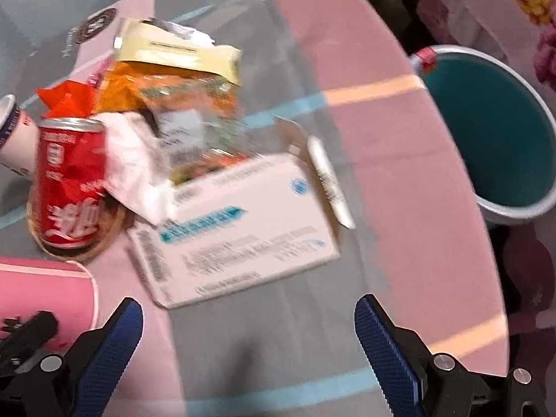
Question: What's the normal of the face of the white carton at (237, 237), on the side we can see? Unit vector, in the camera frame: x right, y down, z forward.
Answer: x=-0.03, y=0.11, z=-0.99

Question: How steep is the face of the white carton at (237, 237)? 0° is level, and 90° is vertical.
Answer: 26 degrees

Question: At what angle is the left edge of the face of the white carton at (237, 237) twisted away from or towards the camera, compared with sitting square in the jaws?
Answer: 7 degrees away from the camera

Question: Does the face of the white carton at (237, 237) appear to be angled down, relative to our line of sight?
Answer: Yes

